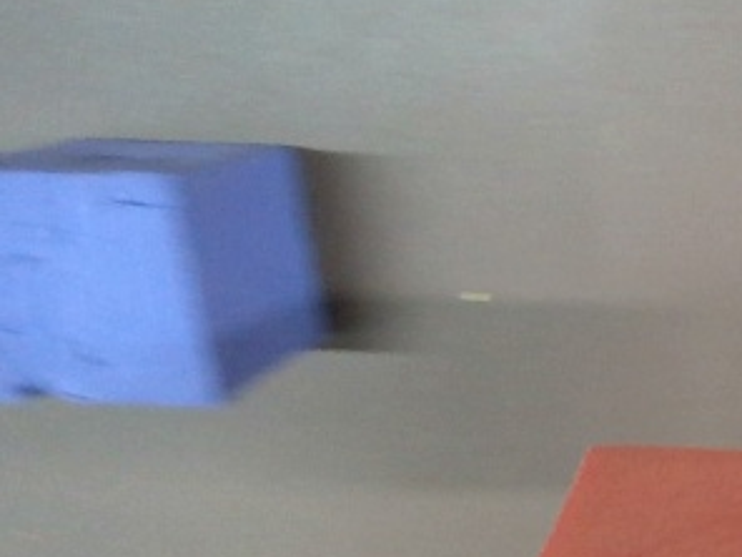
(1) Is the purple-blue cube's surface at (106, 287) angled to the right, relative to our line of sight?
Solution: No.
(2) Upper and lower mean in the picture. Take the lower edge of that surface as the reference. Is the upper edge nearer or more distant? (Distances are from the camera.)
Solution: Nearer.
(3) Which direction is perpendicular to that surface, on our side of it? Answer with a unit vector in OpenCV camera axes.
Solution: (-0.40, 0.27, -0.88)
